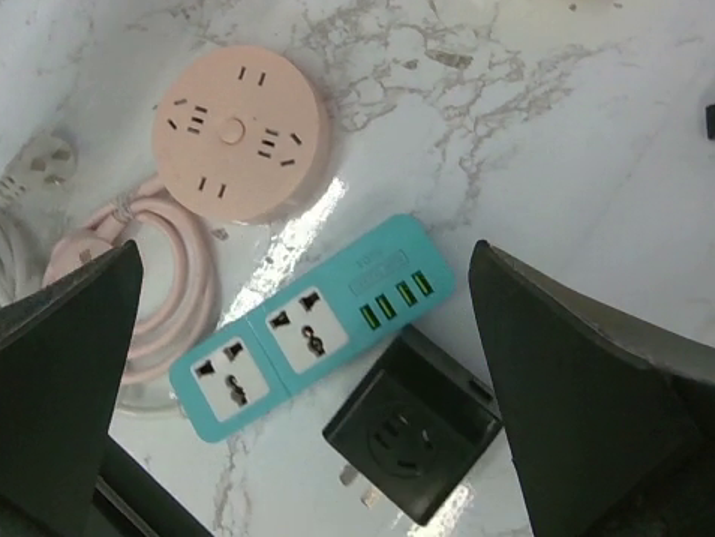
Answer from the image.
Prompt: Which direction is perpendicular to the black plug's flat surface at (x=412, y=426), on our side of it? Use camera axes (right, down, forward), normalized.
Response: (-0.17, 0.01, -0.99)

